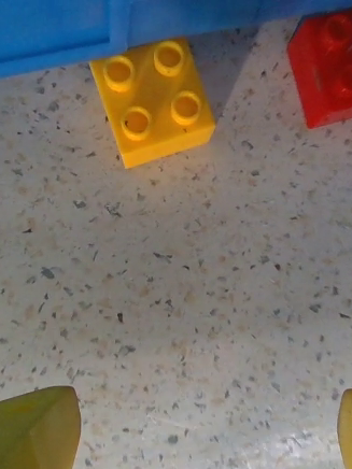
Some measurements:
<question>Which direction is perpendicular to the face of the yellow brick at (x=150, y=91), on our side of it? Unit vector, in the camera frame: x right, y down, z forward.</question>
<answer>(0.06, 0.01, -1.00)</answer>
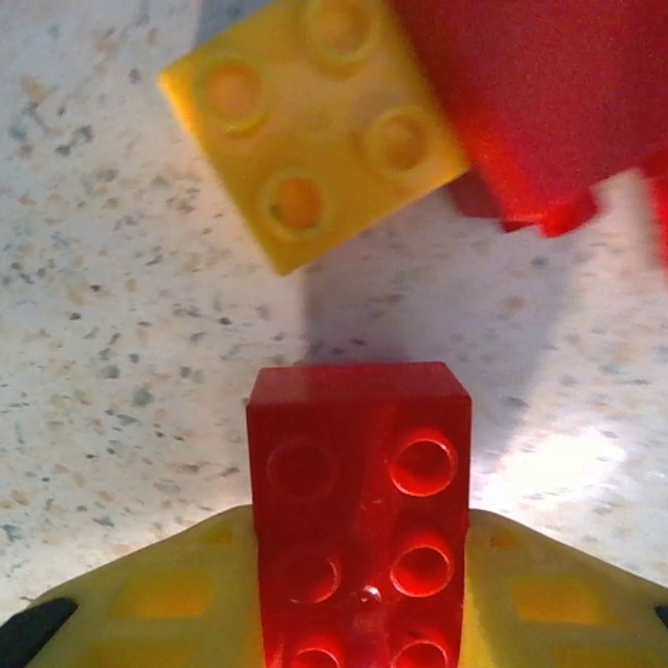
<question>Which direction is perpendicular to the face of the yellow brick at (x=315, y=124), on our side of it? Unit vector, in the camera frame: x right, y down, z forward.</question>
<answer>(0.03, 0.25, -0.97)</answer>
